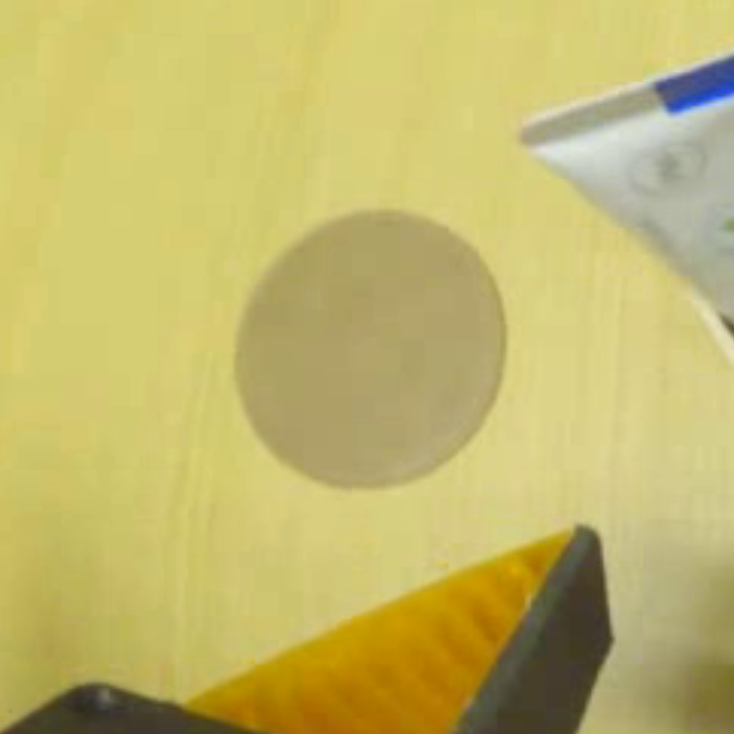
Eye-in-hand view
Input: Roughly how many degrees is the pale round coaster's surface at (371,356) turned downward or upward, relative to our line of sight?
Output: 13 deg upward
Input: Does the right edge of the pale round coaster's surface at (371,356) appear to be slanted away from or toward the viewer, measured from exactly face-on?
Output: toward the viewer
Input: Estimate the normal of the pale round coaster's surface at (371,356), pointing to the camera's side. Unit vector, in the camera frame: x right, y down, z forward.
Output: (-0.48, -0.19, -0.86)
